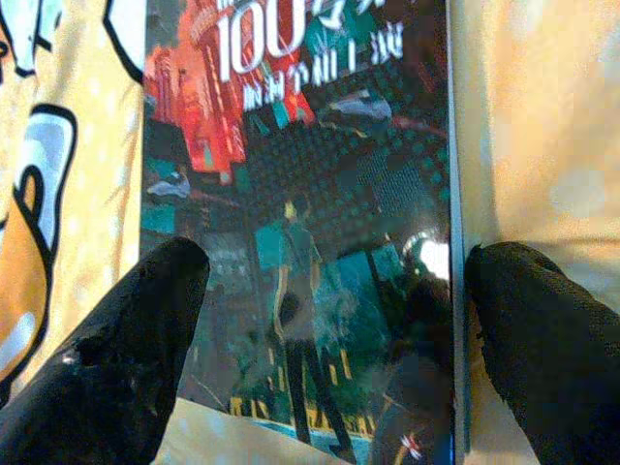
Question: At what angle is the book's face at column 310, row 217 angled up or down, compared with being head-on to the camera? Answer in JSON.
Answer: {"direction": "up", "degrees": 3}

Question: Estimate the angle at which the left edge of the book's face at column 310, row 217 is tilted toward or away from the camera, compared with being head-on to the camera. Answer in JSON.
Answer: {"direction": "away", "degrees": 39}

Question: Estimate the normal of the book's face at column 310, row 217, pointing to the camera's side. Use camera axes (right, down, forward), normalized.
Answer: [-0.62, 0.00, -0.78]

